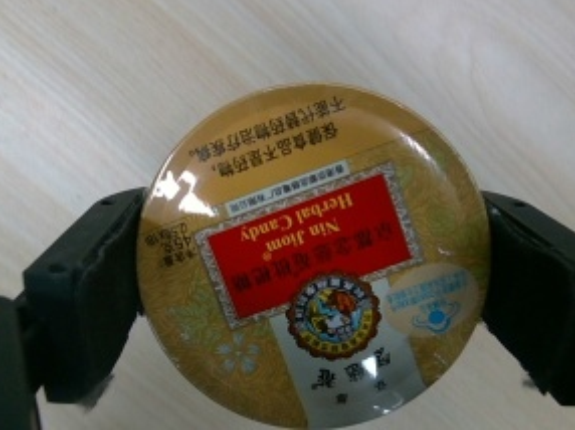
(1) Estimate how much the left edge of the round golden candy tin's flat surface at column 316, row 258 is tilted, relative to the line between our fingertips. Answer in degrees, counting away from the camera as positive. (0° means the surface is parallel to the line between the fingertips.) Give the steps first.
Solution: Normal (right, down, forward): x=0.06, y=0.14, z=-0.99
Line between the fingertips: x=1.00, y=0.00, z=0.05
Result: -1
